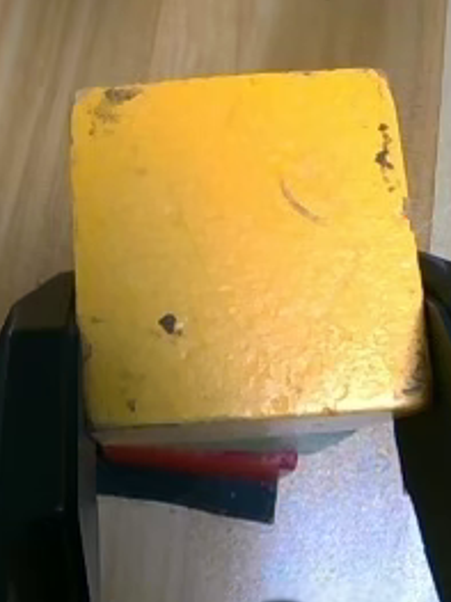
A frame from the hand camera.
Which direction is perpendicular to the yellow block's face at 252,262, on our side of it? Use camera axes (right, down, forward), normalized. (0.08, -0.18, -0.98)
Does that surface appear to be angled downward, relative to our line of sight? no
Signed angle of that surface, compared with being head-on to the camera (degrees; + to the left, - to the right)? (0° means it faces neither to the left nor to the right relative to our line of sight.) -6
